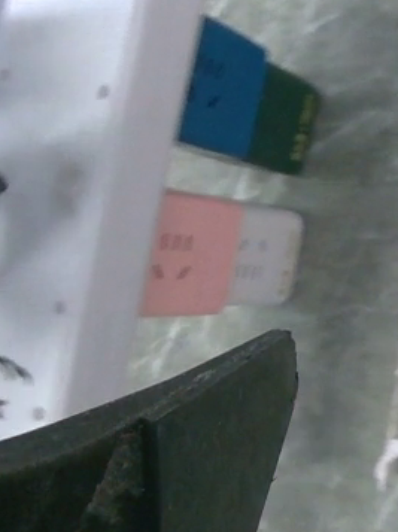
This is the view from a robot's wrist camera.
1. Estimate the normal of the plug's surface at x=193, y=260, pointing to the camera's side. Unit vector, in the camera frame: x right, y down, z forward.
x=0.64, y=0.17, z=-0.75
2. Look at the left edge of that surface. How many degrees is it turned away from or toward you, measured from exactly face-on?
toward by 40°
